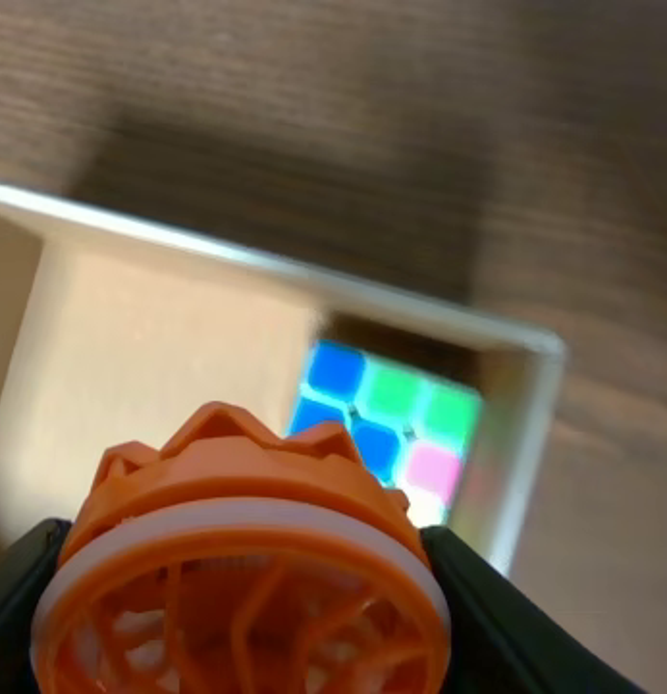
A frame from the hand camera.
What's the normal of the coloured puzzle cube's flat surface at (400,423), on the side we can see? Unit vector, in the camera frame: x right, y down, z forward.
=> [0.04, -0.04, -1.00]
